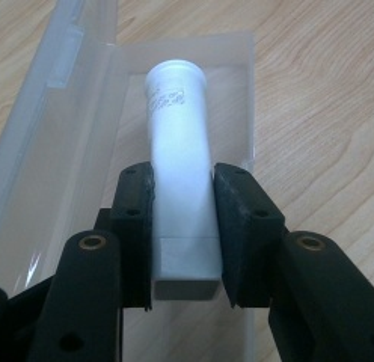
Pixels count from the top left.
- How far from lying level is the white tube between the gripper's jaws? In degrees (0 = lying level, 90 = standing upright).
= 1°
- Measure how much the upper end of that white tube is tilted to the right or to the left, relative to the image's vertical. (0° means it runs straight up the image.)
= 4° left
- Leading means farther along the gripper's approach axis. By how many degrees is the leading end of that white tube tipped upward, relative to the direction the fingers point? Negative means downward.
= 43
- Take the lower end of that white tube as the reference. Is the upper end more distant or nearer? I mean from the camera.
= more distant
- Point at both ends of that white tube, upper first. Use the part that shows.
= (173, 60) and (190, 299)
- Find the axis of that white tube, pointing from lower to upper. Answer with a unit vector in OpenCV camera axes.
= [-0.07, -0.87, 0.49]
